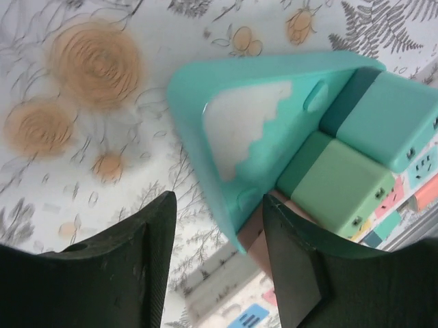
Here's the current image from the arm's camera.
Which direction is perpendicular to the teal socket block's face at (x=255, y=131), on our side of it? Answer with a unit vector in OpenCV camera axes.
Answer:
x=0.51, y=0.49, z=-0.71
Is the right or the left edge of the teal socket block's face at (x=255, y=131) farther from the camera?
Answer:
Right
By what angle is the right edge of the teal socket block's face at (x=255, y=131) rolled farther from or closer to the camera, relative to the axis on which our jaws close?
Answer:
31 degrees farther
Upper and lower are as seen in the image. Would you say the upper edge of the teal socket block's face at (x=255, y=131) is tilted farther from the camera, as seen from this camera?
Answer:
No
